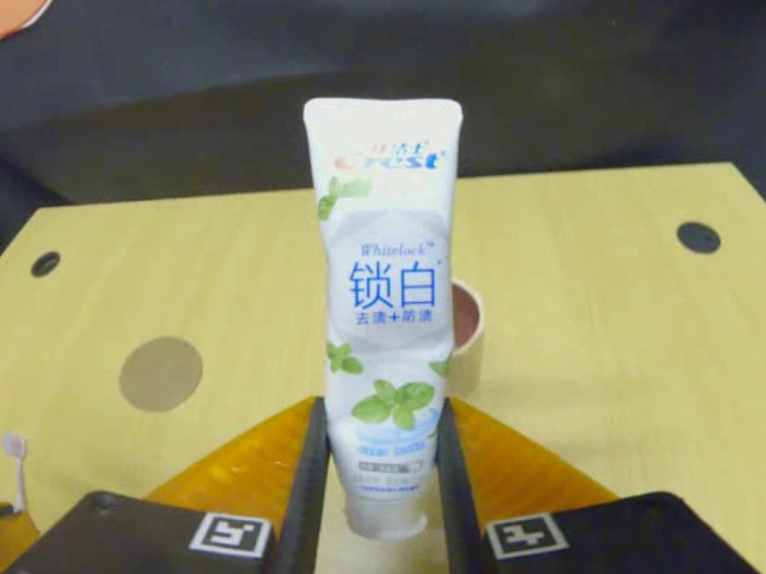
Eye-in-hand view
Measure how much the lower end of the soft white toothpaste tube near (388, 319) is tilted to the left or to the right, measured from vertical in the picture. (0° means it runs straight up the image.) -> 0 degrees.
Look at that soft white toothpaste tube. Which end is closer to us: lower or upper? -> Upper.
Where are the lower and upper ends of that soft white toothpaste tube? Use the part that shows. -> (388, 539) and (385, 97)
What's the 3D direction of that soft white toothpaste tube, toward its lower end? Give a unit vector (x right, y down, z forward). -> (0.01, 0.98, 0.21)
